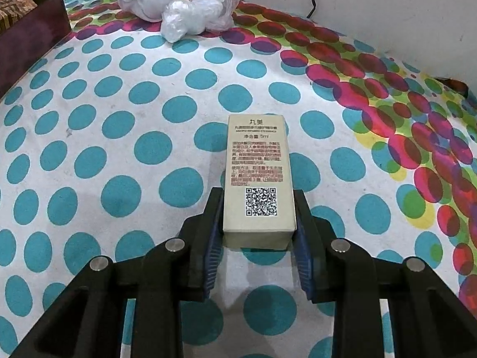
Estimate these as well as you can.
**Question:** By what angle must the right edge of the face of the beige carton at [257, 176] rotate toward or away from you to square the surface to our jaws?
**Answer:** 0°

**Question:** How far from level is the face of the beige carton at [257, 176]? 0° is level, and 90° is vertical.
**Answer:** 5°

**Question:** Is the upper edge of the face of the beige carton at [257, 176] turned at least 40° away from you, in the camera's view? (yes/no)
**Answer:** no

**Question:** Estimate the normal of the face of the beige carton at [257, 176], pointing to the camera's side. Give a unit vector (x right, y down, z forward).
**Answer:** (-0.05, -0.46, -0.89)

